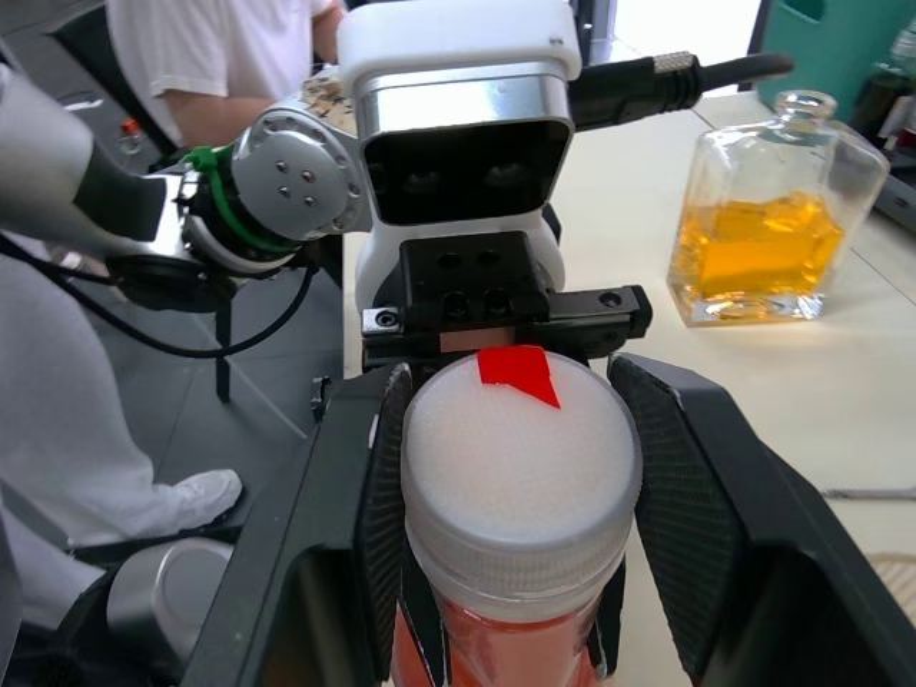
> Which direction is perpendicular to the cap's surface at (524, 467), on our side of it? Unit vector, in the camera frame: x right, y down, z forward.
[-0.02, -0.67, -0.74]
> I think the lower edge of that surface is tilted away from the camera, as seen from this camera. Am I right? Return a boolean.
false
